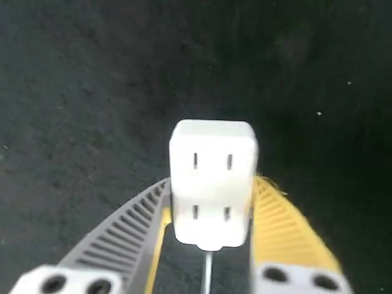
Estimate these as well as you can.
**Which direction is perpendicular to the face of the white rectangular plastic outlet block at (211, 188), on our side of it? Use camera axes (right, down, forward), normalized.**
(-0.10, 0.37, -0.92)

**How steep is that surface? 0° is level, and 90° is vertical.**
11°.

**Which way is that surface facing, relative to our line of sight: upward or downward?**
Downward.

